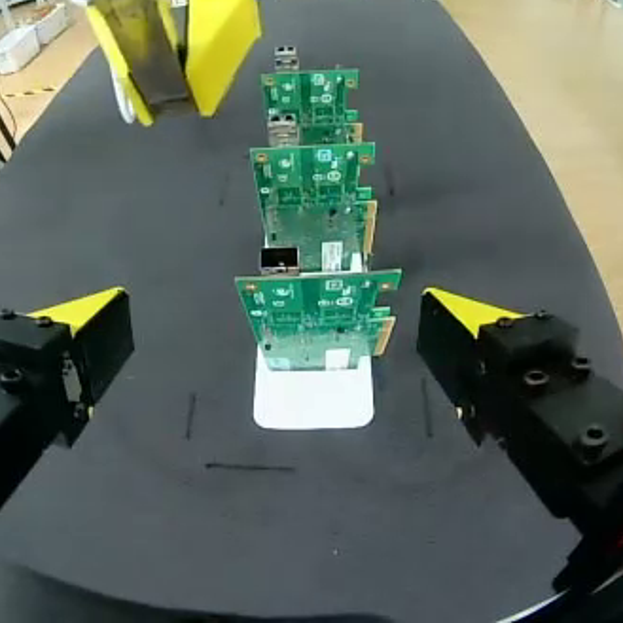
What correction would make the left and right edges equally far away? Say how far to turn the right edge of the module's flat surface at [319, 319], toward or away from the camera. Turn it 3 degrees toward the camera.
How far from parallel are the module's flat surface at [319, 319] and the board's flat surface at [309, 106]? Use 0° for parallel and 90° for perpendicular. 1 degree.
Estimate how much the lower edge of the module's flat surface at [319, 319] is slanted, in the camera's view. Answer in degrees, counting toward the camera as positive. -65
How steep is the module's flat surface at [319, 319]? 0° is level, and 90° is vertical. 90 degrees.
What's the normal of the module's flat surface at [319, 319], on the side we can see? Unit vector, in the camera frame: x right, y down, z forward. x=0.01, y=0.90, z=-0.44
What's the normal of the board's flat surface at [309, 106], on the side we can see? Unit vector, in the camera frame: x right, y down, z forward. x=0.00, y=0.89, z=-0.45
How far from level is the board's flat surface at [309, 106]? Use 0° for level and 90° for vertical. 89 degrees.
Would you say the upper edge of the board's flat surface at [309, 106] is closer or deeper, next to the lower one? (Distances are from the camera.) Closer.
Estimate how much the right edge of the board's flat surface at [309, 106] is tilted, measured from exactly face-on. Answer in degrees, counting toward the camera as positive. 0
